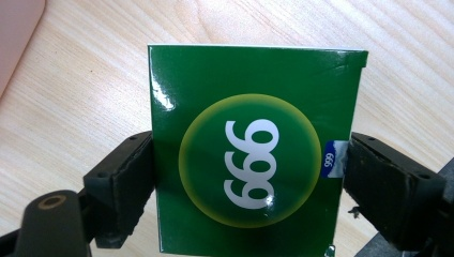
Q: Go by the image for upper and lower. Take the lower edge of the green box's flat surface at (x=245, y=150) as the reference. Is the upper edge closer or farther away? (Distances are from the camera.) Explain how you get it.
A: Normal (right, down, forward): [-0.05, 0.25, -0.97]
Result: closer
